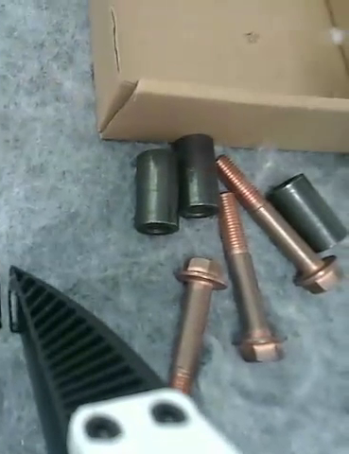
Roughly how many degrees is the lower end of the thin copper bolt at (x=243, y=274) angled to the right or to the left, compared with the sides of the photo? Right by 14°
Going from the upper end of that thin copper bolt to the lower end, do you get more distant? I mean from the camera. No
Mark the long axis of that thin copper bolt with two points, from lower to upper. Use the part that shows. (x=265, y=361) and (x=222, y=193)
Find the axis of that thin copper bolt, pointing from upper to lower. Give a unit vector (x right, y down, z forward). x=0.19, y=0.94, z=-0.28
